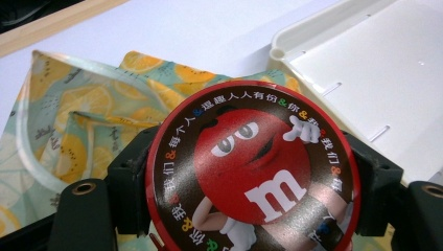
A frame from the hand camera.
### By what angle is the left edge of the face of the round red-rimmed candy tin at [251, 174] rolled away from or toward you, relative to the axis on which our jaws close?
2 deg toward me.

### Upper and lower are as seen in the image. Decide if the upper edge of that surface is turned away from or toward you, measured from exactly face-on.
Away from me.

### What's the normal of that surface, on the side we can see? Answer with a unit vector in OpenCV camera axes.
(0.04, -0.36, -0.93)

